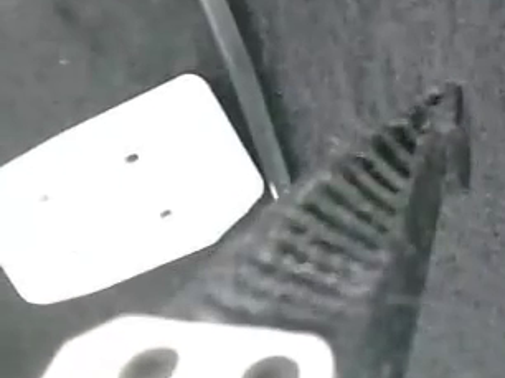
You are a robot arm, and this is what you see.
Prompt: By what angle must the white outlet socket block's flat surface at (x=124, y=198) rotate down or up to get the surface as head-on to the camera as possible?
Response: Turn it 28° up

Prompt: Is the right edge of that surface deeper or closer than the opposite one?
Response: Closer

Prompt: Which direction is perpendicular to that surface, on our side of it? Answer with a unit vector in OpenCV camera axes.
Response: [-0.38, 0.41, -0.83]

